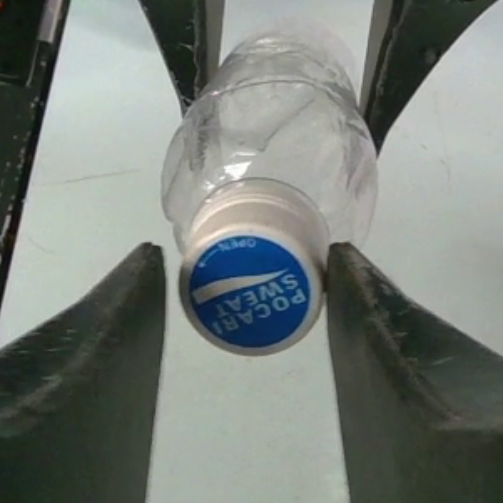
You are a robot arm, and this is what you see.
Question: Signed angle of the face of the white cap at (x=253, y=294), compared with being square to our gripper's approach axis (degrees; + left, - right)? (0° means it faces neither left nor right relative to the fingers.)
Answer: 5

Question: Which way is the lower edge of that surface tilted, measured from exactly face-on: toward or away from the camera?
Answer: away

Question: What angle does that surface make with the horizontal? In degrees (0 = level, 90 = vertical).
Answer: 47 degrees

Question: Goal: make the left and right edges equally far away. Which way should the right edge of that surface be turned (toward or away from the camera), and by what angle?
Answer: turn it 4 degrees away from the camera

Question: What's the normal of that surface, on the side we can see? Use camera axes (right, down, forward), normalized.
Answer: x=-0.07, y=0.38, z=-0.92

